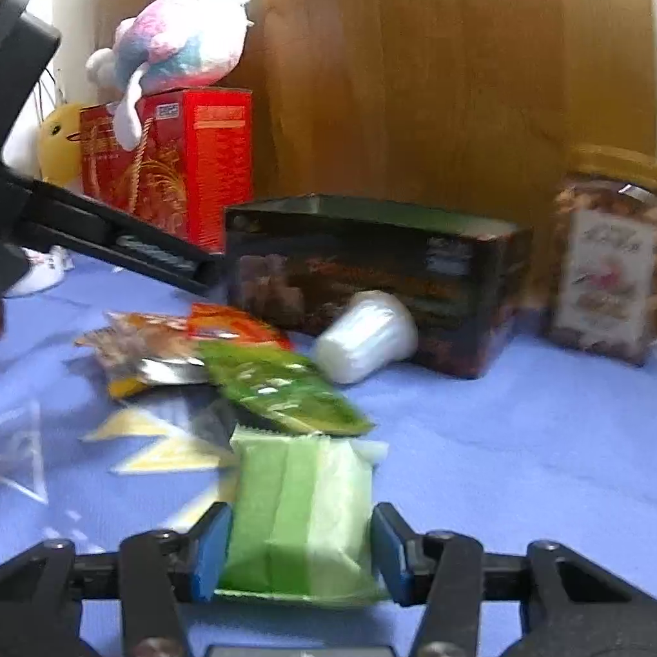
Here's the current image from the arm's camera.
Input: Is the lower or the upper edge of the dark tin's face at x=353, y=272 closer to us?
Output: the upper edge
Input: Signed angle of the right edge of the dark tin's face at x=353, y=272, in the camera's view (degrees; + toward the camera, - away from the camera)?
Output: 33
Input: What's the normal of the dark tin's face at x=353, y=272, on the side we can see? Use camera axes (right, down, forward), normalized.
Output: (-0.58, 0.28, -0.77)
